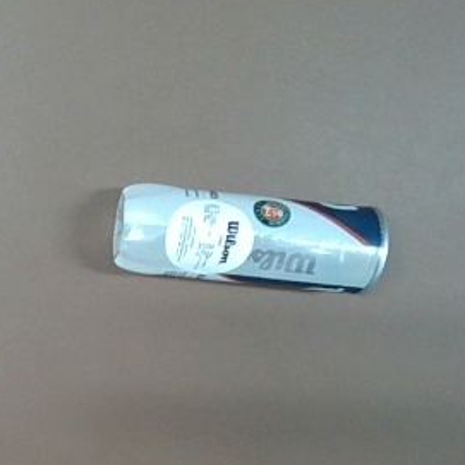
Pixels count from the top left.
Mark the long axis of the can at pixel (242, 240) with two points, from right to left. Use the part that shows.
(385, 258) and (115, 224)

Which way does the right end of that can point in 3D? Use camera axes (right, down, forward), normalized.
x=0.94, y=0.15, z=0.30

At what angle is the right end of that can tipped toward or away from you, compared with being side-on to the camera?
19° away from me.

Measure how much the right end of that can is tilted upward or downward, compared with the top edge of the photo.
7° downward.

